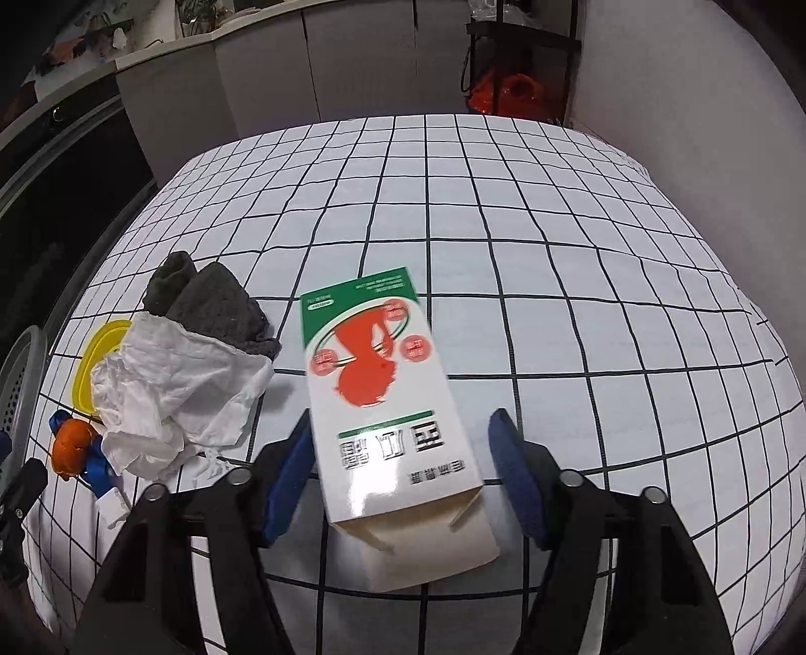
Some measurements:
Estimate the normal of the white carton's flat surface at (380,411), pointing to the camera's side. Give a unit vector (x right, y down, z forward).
(-0.08, -0.56, -0.83)

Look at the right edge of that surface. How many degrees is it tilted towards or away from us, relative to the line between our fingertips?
towards us by 4 degrees

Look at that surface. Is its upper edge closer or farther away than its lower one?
farther away

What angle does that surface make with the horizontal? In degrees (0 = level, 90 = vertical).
2 degrees

